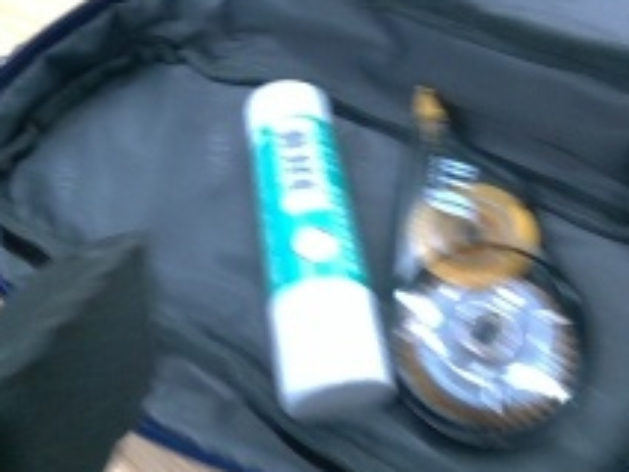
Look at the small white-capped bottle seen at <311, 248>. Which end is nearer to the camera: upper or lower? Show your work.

Ends: upper <286, 80>; lower <336, 419>
Axis, lower to upper (right, down, forward): [-0.12, -0.82, 0.56]
Result: Lower.

